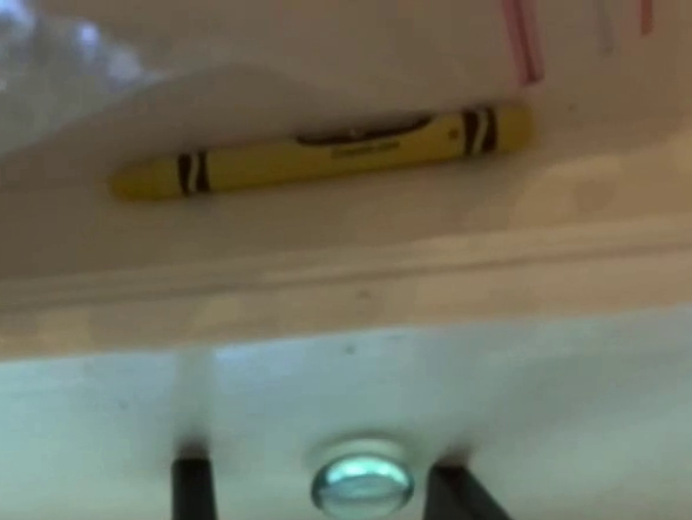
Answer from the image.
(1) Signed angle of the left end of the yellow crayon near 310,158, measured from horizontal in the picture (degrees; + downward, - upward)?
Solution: 8
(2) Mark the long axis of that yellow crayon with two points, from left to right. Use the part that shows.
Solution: 107,186 and 534,127
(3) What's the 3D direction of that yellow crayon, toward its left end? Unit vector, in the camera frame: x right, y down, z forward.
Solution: [-1.00, 0.09, -0.02]
